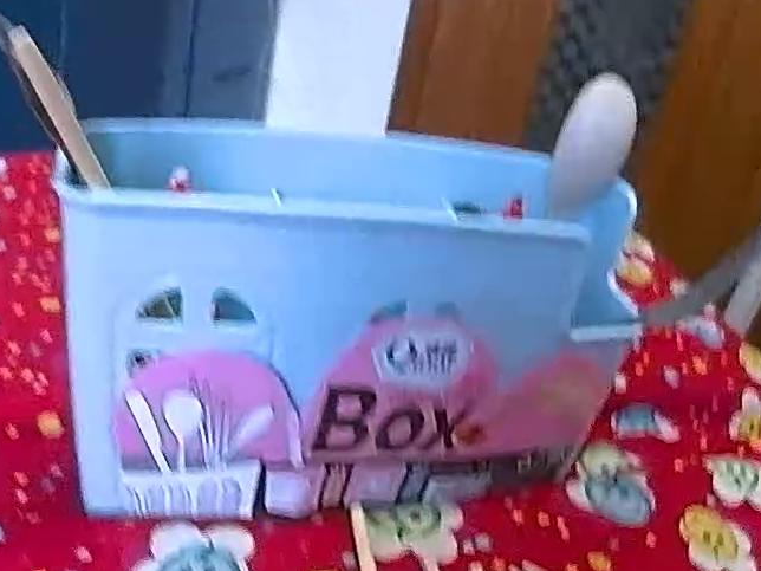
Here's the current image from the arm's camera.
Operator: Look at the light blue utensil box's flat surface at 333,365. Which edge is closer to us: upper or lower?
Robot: the upper edge
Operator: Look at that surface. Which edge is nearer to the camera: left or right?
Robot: the left edge
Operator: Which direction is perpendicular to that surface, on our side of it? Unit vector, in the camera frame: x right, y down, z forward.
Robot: [0.29, 0.50, -0.82]
